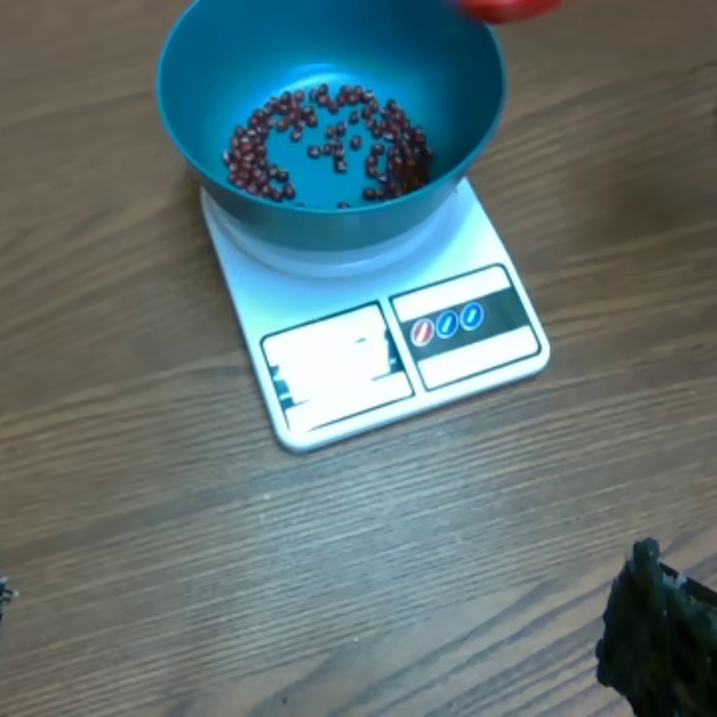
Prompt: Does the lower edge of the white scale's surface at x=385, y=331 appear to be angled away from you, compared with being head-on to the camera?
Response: No.

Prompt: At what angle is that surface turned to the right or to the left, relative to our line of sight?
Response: 7° right.

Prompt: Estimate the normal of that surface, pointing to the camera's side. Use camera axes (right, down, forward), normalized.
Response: [0.08, -0.30, -0.95]

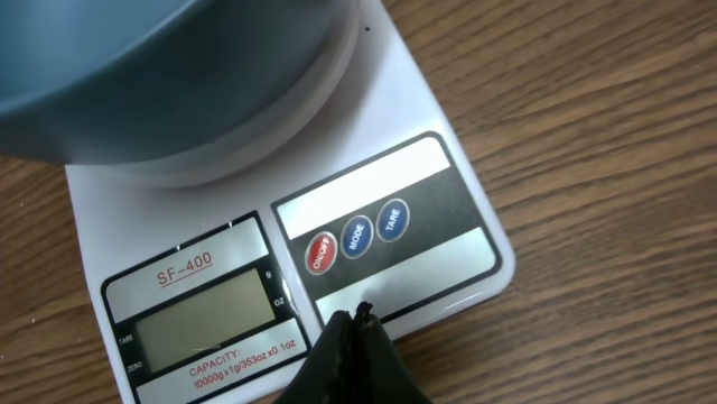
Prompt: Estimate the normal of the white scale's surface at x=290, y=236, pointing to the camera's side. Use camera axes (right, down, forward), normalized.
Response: [-0.10, -0.16, -0.98]

